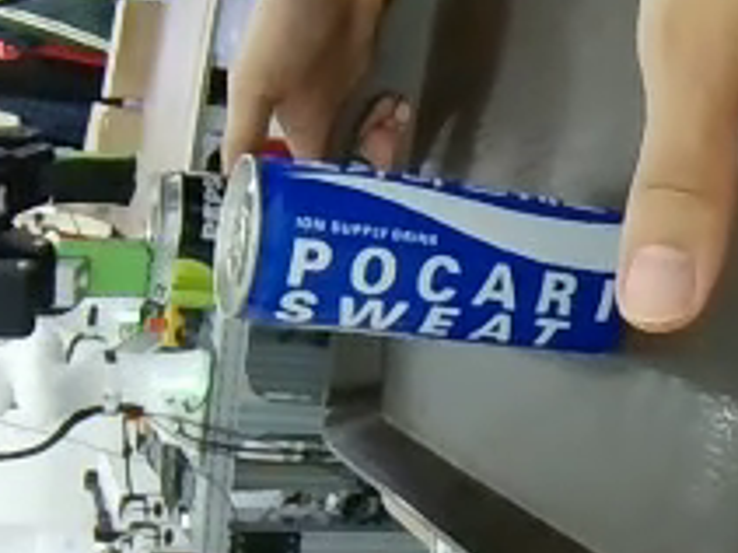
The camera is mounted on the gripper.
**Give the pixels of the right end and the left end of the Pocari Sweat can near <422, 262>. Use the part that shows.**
<628, 290> and <216, 237>

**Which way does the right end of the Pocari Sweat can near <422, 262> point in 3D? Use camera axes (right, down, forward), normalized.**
(0.94, 0.12, 0.31)

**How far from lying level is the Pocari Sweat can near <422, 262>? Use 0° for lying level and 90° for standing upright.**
89 degrees

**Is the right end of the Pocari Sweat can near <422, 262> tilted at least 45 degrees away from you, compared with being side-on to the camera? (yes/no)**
no

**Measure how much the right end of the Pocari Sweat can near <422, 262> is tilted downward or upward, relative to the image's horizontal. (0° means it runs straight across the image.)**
7 degrees downward

